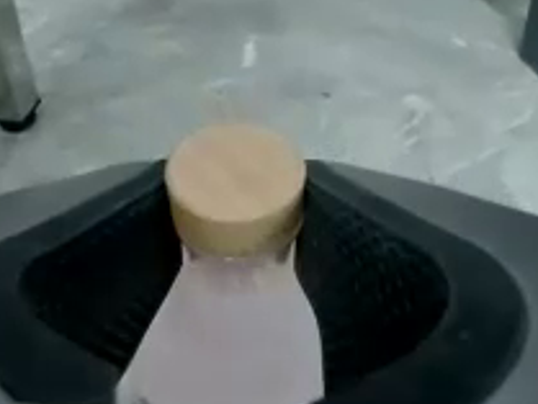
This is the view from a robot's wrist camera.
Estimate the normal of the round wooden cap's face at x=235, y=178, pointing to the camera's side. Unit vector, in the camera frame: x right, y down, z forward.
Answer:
[0.04, -0.41, -0.91]
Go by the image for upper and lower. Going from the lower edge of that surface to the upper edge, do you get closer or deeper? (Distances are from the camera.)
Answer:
Deeper.
